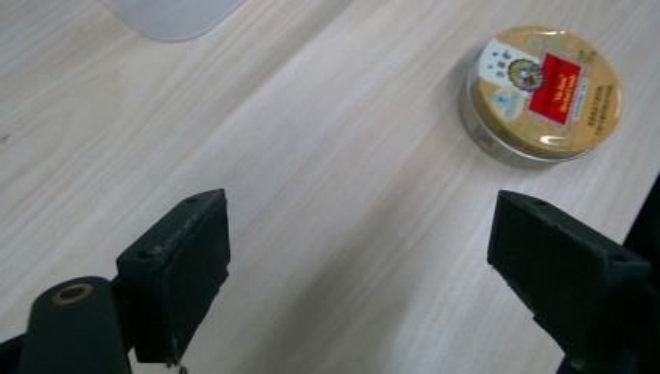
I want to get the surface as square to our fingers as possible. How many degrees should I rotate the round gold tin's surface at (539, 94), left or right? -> Turn it 4 degrees left
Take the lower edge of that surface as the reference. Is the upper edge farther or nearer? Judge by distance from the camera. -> Farther
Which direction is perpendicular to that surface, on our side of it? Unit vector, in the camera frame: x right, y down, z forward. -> [0.05, -0.30, -0.95]
